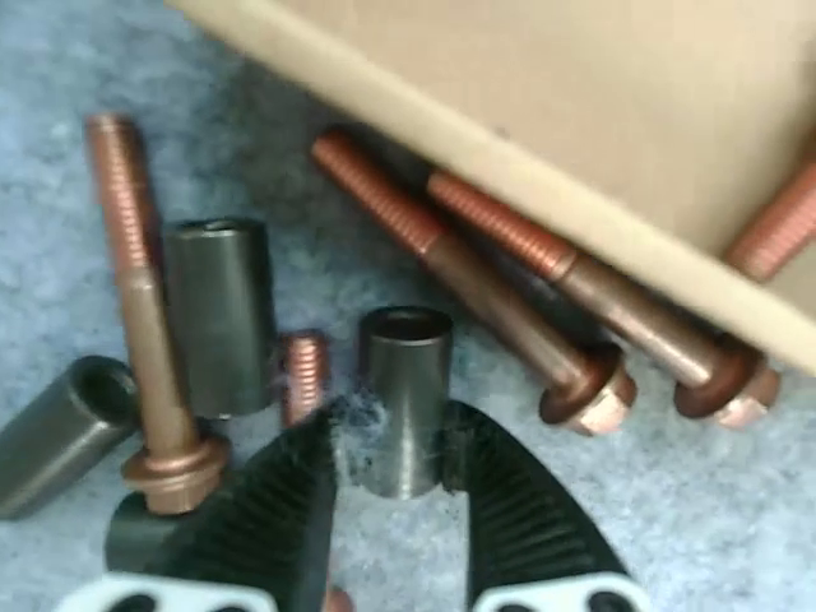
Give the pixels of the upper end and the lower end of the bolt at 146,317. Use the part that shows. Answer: 109,114 and 181,512
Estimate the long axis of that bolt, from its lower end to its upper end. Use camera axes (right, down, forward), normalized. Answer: x=-0.08, y=-0.98, z=-0.21
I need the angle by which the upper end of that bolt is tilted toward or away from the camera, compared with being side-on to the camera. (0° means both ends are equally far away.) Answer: 11 deg toward the camera
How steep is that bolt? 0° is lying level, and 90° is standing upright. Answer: 6 deg
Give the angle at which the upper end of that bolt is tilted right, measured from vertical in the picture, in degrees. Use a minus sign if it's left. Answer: -10
